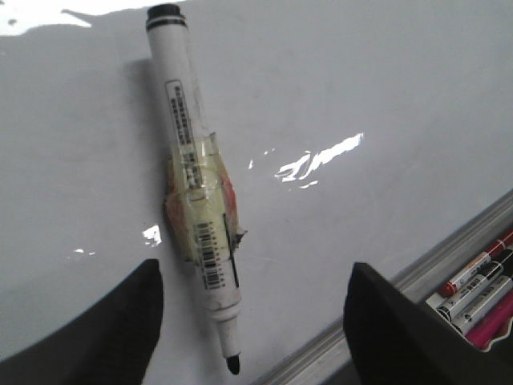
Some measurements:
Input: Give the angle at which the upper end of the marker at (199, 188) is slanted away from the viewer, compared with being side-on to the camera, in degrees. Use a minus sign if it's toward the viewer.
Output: -8
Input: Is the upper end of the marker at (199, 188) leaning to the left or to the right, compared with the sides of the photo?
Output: left
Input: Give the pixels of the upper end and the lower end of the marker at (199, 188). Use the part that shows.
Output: (162, 4) and (236, 373)
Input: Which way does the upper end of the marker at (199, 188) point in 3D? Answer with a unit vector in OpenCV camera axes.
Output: (-0.18, -0.97, -0.14)
